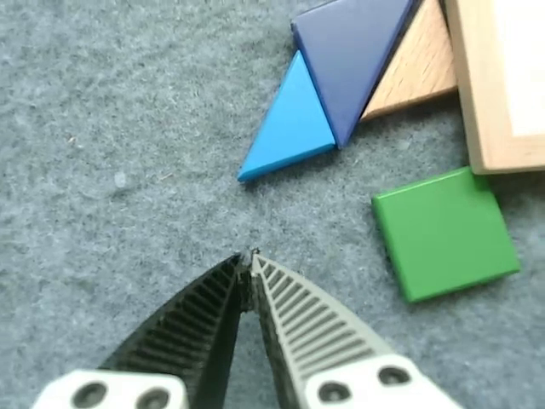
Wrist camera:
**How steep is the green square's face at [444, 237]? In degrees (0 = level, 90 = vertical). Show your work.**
Normal (right, down, forward): (-0.07, -0.09, -0.99)
Up: (-0.10, -0.05, -0.99)
Result: 3°

